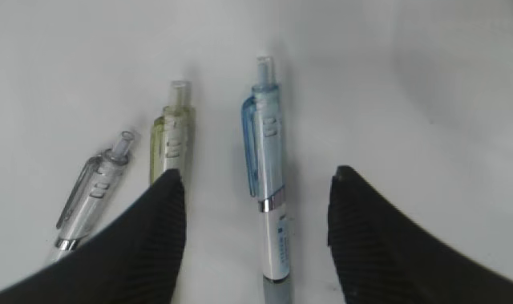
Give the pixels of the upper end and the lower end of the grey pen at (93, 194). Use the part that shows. (128, 131) and (52, 265)
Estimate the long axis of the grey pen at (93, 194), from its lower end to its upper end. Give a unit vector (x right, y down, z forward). x=0.52, y=-0.79, z=-0.32
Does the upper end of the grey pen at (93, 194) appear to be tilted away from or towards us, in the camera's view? Towards.
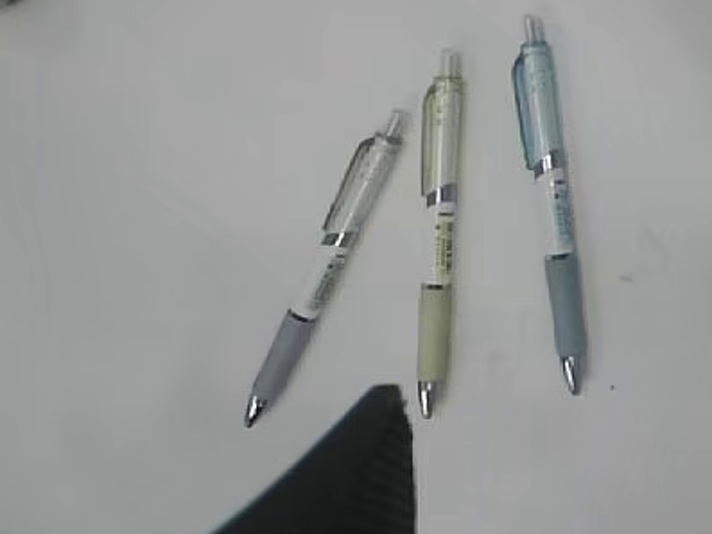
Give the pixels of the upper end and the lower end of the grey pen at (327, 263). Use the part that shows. (397, 109) and (251, 428)
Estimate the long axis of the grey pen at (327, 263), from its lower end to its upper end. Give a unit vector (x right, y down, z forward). x=0.39, y=-0.88, z=-0.28
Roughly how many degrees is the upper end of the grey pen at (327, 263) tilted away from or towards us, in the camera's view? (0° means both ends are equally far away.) Towards by 18 degrees.
